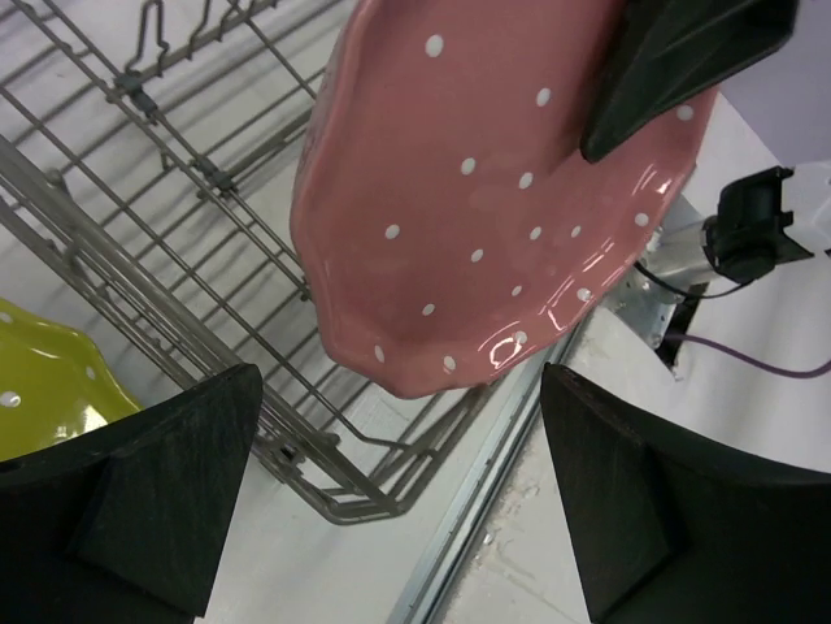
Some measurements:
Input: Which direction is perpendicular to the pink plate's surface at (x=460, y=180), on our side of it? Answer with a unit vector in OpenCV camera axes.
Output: [0.57, 0.56, -0.60]
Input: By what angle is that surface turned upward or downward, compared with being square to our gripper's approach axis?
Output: Upward by 6°
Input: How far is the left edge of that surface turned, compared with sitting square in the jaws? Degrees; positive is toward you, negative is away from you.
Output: 35
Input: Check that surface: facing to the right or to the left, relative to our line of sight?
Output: To the right
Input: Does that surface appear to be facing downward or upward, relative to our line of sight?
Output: Downward
